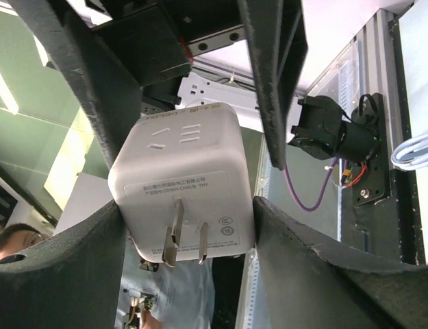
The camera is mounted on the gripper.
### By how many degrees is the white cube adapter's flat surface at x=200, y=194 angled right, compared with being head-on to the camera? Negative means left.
-2

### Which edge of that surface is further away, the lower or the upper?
the lower edge

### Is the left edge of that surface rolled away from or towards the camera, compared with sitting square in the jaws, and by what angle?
3° away from the camera

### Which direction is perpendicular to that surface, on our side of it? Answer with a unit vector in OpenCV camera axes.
x=0.01, y=0.48, z=-0.88

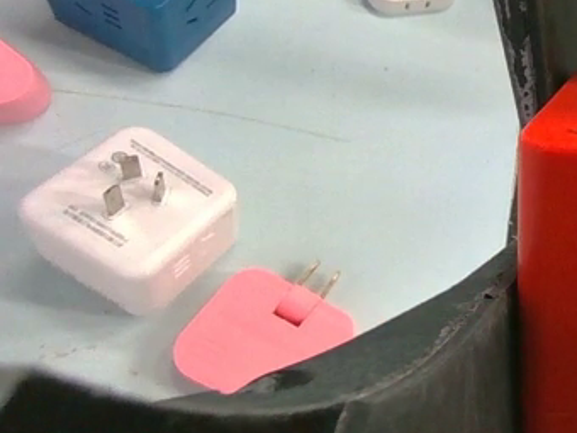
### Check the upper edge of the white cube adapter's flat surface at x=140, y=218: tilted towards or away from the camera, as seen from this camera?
away from the camera

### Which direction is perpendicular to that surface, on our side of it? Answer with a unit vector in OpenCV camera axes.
x=0.04, y=-0.40, z=-0.92

